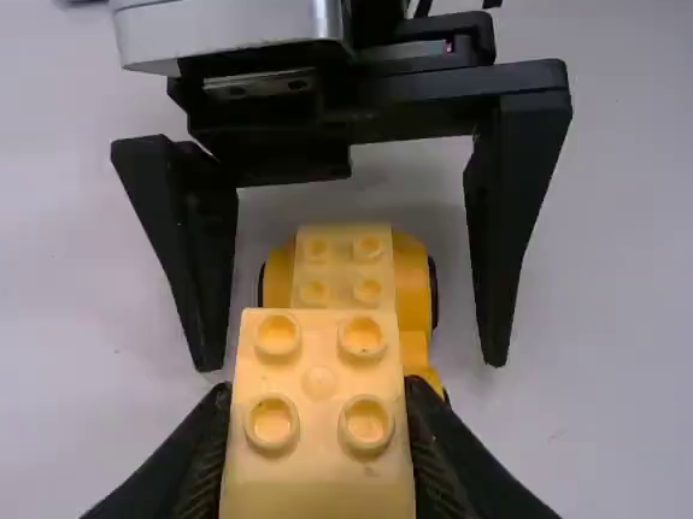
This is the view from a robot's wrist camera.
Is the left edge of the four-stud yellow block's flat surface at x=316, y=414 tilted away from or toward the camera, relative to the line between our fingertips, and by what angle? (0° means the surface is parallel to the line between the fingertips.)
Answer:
3° away.
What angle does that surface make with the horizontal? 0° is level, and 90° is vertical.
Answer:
4°.
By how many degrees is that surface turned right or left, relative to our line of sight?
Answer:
4° left.
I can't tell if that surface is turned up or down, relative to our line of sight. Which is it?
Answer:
Up.
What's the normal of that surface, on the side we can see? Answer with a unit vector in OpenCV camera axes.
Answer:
x=-0.01, y=-0.55, z=-0.83
